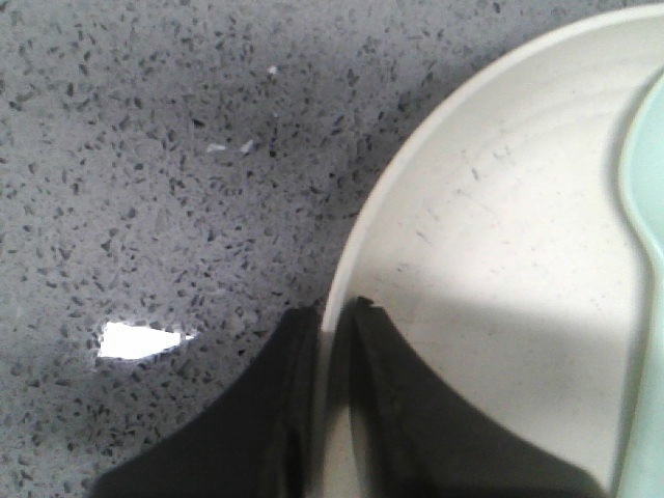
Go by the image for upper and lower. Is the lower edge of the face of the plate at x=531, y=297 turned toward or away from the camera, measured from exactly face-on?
away from the camera

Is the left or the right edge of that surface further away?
the right edge

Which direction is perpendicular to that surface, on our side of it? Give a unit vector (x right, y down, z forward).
(0.10, 0.09, -0.99)

